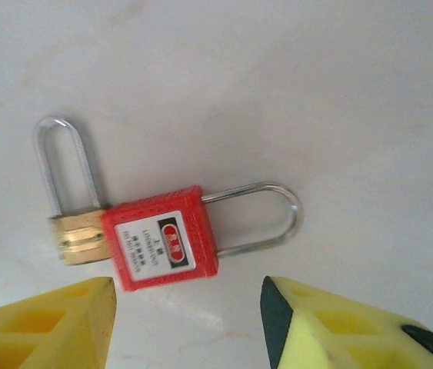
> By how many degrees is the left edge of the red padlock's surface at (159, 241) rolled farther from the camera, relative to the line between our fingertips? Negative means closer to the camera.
8
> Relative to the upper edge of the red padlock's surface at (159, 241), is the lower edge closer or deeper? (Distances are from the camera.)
Deeper.
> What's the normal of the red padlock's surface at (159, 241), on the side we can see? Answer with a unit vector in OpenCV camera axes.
x=-0.04, y=0.18, z=-0.98
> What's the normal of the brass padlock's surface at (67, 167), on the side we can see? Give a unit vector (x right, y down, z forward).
x=-0.05, y=0.18, z=-0.98
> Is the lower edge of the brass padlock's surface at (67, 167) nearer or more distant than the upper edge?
More distant.
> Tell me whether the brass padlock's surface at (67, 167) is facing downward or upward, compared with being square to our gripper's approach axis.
Up.
